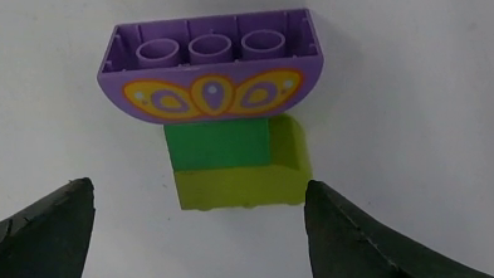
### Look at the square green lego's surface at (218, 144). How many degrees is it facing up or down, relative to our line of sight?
down by 37°

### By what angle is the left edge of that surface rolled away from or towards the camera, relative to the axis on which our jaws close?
away by 1°

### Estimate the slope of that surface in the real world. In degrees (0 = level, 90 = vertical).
4°

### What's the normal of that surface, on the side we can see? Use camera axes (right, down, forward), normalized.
[0.02, 0.59, -0.81]

